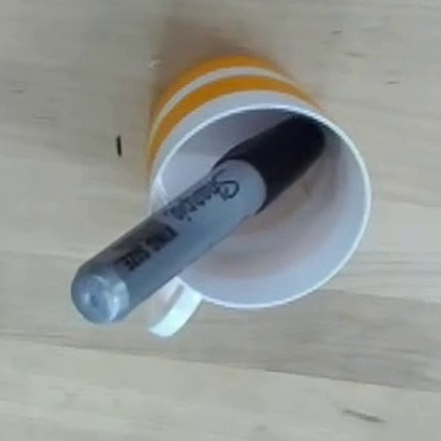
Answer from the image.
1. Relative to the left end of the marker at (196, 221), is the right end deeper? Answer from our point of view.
Yes
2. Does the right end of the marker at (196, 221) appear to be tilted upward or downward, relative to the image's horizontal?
Upward
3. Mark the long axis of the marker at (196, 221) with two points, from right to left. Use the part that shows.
(319, 125) and (79, 312)
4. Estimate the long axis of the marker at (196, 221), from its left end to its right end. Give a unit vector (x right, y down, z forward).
[0.49, -0.40, 0.78]
